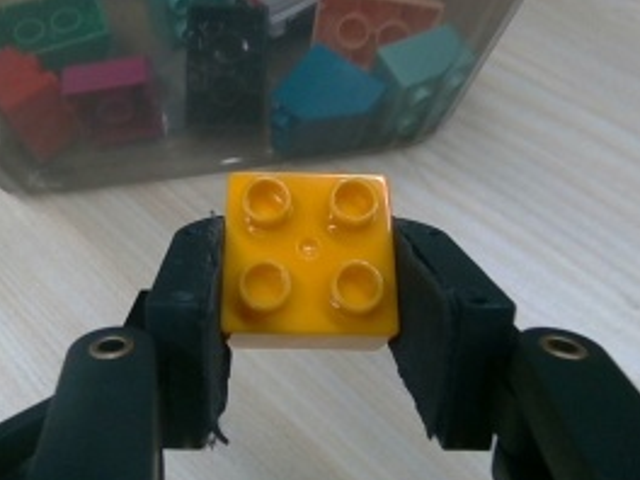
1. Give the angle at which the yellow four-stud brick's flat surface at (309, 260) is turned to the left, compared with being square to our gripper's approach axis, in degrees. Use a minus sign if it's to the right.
3
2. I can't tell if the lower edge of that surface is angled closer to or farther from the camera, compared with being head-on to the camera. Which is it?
closer
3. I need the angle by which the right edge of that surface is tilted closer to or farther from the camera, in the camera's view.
3 degrees farther
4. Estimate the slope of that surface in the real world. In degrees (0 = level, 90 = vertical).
4 degrees
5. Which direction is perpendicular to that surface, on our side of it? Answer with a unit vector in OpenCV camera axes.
[0.08, -0.36, -0.93]
